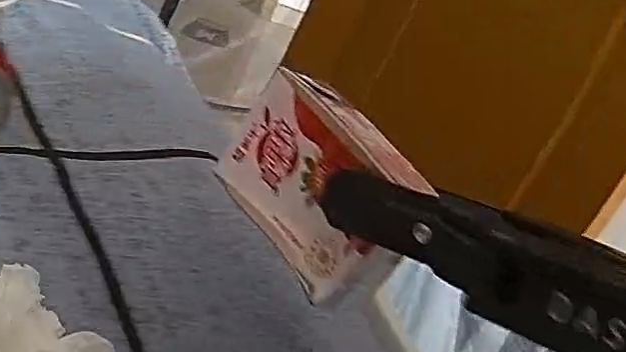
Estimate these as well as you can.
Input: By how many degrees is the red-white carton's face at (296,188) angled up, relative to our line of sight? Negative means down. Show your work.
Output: Normal (right, down, forward): (-0.45, -0.07, -0.89)
Result: 3
